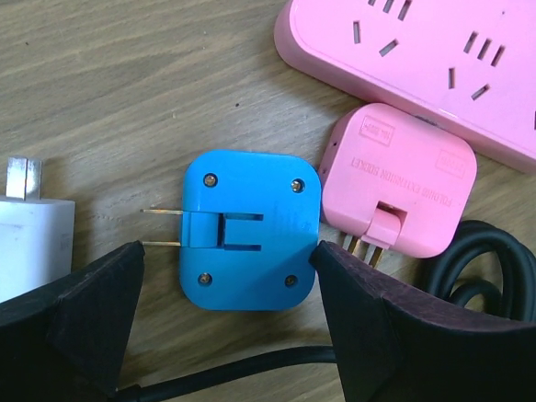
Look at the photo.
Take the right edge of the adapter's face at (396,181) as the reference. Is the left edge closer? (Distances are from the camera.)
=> yes
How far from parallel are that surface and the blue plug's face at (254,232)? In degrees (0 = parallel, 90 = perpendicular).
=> 1°
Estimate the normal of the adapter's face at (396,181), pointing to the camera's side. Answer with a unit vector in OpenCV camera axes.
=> x=0.16, y=0.06, z=-0.98
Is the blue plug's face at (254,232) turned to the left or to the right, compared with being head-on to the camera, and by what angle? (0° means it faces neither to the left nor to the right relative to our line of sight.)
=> right by 8°
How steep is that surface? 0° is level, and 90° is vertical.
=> 2°
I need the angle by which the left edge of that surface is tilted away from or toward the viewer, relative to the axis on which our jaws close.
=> toward by 6°
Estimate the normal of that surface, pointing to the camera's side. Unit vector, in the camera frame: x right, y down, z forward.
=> x=0.17, y=0.05, z=-0.98
